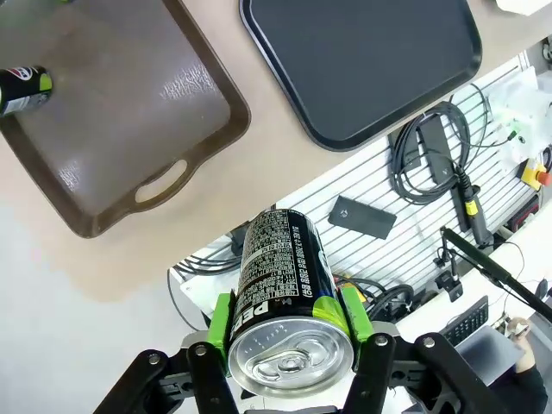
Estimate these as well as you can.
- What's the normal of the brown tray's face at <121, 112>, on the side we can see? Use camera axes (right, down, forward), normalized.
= (0.20, 0.40, -0.90)
